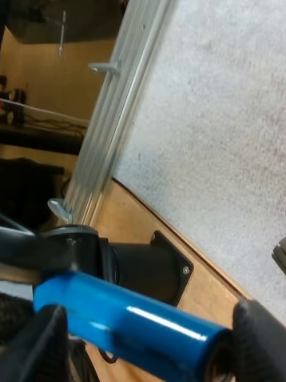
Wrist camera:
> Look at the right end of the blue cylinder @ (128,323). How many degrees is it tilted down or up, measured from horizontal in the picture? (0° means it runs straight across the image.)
down by 26°
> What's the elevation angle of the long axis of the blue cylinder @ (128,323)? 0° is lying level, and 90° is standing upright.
9°
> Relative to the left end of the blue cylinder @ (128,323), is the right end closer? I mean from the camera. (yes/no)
yes
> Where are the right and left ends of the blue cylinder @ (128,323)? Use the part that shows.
(221,370) and (39,279)
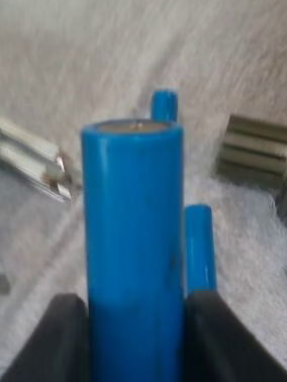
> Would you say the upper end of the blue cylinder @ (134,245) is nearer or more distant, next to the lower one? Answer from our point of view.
nearer
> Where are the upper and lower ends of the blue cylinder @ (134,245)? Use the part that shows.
(131,119) and (137,381)
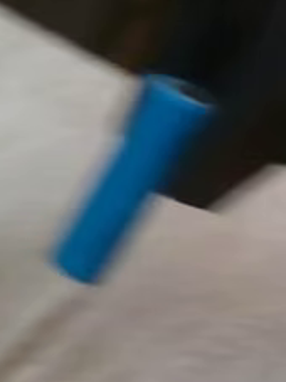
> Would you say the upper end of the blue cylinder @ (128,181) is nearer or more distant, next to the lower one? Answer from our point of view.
nearer
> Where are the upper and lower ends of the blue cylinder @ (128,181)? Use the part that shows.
(189,84) and (70,275)
